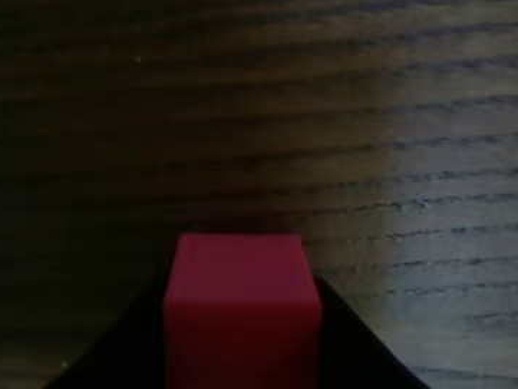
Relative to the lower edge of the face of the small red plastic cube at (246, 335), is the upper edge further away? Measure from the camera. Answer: no
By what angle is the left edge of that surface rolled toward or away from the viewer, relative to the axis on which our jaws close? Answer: 6 degrees toward
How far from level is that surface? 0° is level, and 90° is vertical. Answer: 5 degrees
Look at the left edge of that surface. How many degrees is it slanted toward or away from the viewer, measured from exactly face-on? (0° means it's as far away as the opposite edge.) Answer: 4 degrees toward
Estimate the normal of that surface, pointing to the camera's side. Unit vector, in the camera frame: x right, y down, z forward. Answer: x=0.09, y=0.25, z=-0.96
